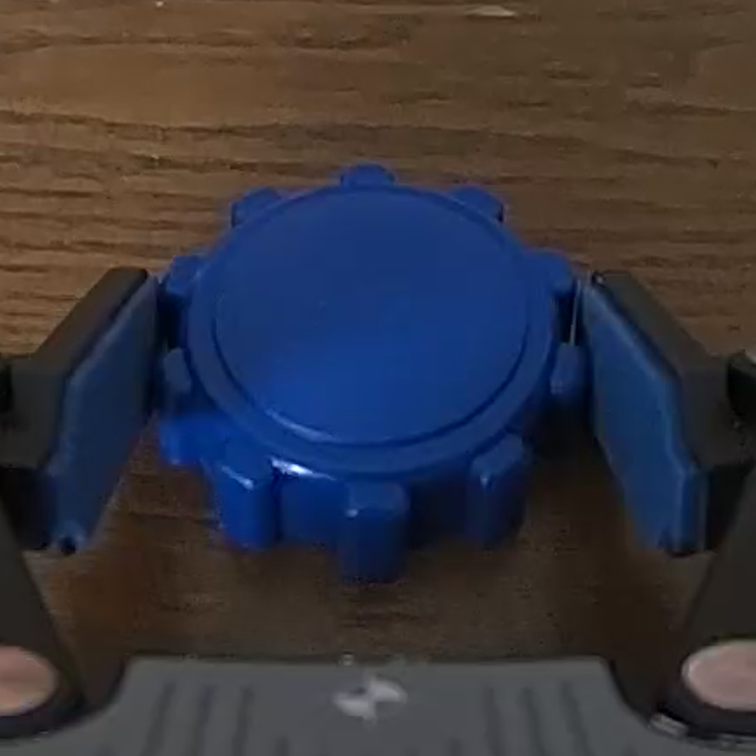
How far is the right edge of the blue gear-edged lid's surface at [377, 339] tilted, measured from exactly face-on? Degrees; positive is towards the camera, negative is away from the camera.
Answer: 0
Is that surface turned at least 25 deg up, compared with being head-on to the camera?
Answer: Yes
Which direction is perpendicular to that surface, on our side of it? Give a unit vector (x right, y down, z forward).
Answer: [0.00, -0.56, -0.83]
